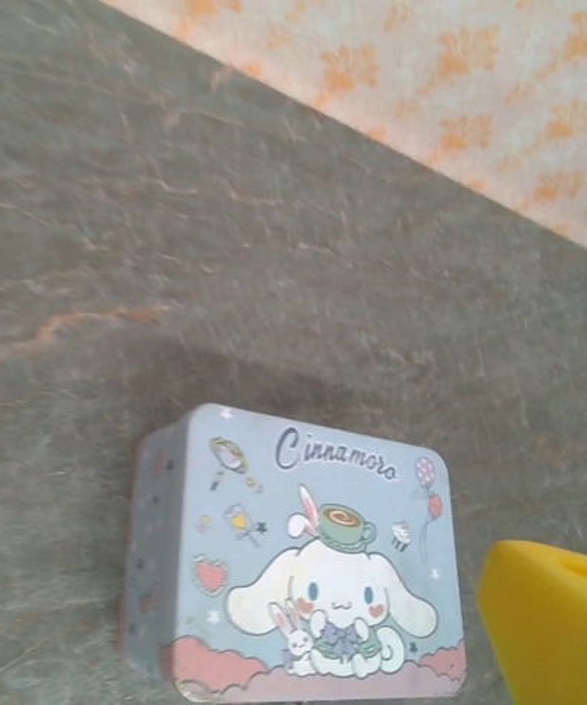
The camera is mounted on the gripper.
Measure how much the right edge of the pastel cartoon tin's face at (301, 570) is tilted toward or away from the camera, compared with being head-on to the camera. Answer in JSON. {"direction": "away", "degrees": 38}
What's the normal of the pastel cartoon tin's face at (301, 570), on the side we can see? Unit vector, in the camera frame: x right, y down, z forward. (0.60, -0.30, -0.74)
